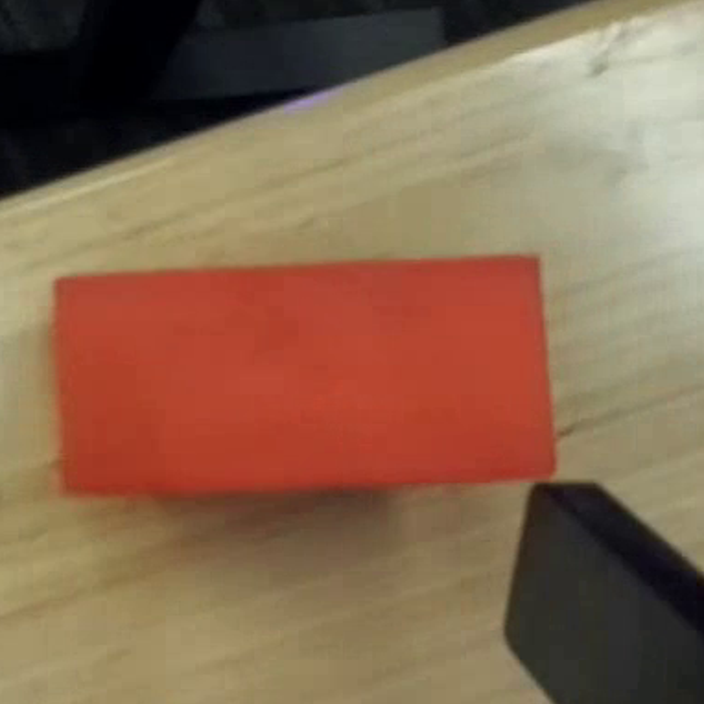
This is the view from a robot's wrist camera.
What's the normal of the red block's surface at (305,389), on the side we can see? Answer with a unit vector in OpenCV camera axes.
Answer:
x=0.26, y=-0.13, z=-0.96
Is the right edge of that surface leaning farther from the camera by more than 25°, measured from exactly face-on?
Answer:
No
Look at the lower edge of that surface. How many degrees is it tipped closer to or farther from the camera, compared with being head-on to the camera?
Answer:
Closer by 6°
